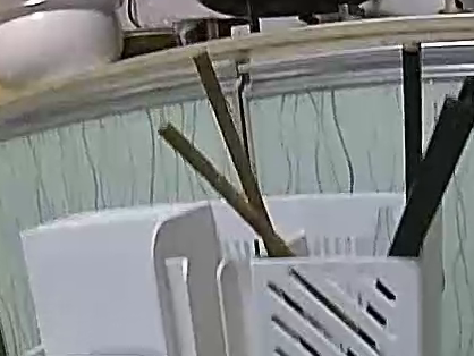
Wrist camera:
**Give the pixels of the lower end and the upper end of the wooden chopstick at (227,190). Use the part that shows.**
(290,259) and (162,124)

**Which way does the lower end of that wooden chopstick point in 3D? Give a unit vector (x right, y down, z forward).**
[0.64, 0.71, 0.29]

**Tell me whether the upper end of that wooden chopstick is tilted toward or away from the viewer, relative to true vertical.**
toward

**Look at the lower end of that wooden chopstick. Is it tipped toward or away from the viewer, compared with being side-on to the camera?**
away

